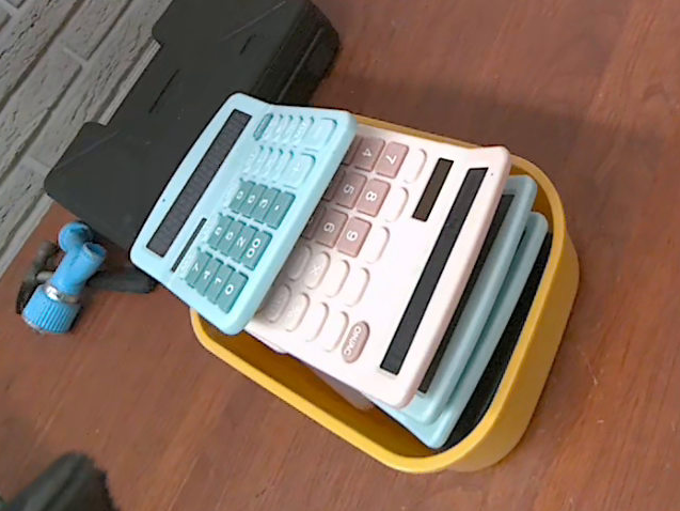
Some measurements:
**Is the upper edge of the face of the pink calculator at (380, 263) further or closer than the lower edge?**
Further.

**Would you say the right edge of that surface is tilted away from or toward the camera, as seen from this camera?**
Toward the camera.

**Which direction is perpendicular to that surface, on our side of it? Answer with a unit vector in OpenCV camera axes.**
x=-0.55, y=-0.41, z=-0.73

